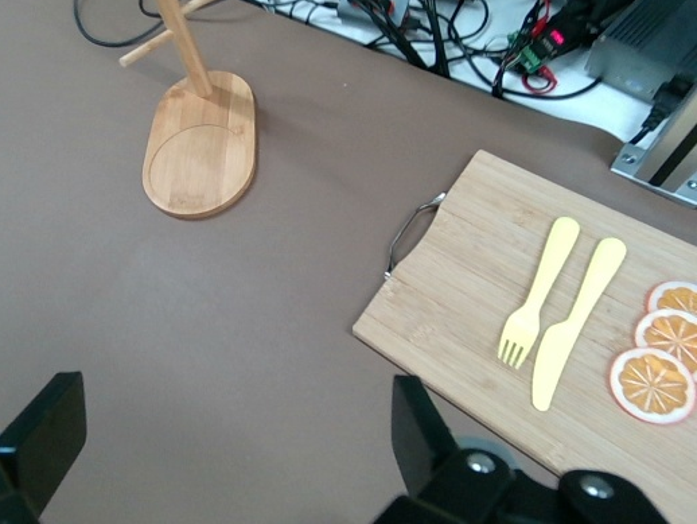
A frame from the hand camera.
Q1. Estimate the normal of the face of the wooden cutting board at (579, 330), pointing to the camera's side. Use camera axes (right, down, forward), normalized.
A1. [-0.06, -0.40, -0.91]

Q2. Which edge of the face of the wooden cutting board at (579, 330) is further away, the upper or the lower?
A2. Upper.

